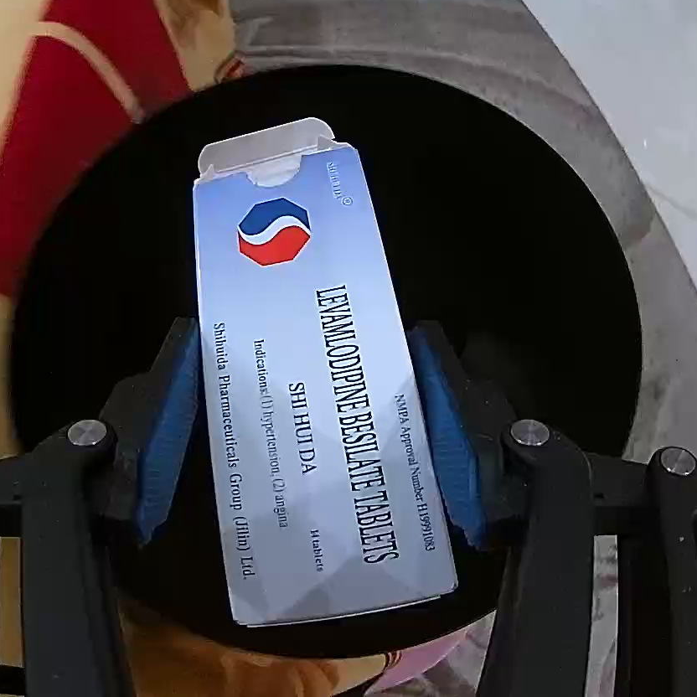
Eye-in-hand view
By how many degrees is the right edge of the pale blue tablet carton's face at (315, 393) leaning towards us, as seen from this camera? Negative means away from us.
6
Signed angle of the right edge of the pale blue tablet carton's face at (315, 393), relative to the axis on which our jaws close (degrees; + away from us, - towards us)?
-7
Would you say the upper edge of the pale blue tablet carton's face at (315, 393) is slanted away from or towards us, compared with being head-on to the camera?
away from us
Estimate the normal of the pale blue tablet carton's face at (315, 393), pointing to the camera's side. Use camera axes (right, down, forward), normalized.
[-0.04, -0.31, -0.95]
